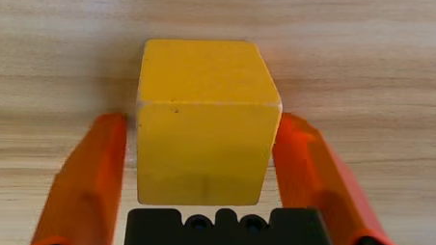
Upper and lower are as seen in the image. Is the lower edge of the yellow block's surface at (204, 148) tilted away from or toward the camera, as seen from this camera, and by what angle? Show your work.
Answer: Normal (right, down, forward): [0.08, 0.58, -0.81]
Result: 40 deg away
